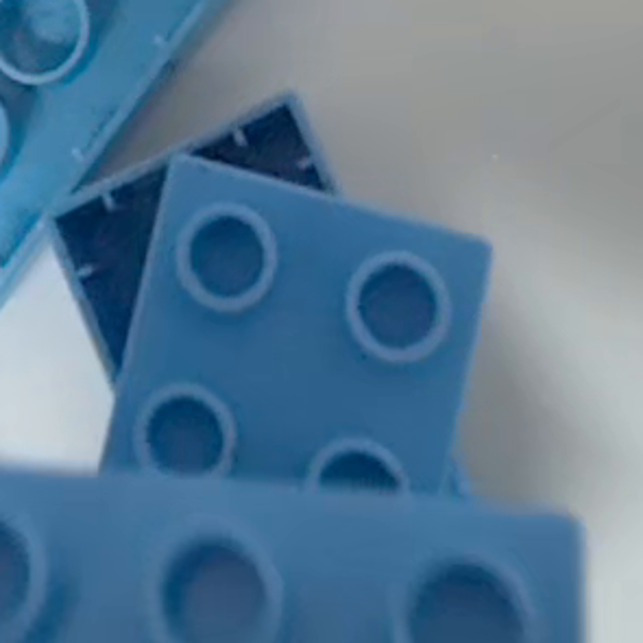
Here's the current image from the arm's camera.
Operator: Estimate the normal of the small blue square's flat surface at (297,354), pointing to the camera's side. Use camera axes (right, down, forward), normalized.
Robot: [0.00, 0.03, -1.00]
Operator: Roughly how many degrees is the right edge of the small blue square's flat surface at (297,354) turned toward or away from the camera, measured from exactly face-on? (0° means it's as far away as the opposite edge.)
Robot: 1 deg toward
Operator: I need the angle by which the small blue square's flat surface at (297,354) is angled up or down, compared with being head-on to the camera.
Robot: 3 deg down
